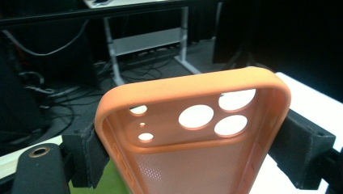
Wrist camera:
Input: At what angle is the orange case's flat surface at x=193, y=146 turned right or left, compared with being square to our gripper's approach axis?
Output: 3 deg right
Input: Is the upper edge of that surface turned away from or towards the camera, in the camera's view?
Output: towards the camera
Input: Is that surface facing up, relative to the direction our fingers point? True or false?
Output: false
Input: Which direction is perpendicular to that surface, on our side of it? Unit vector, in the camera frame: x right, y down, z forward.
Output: x=0.05, y=0.55, z=-0.83
